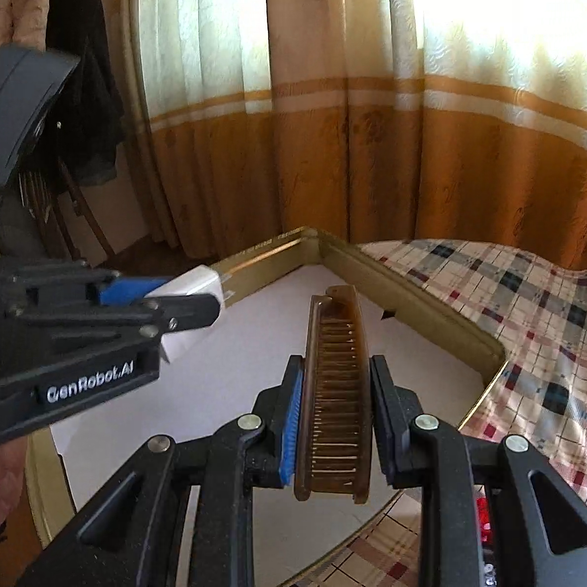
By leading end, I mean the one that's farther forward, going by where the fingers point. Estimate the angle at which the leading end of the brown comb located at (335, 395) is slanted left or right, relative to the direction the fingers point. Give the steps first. Ends: upper (334, 285); lower (337, 504)
Axis, lower to upper (right, down, forward): (0.10, -0.62, 0.78)
Fingers: (0.13, -0.28, 0.95)
Result: 1 degree left
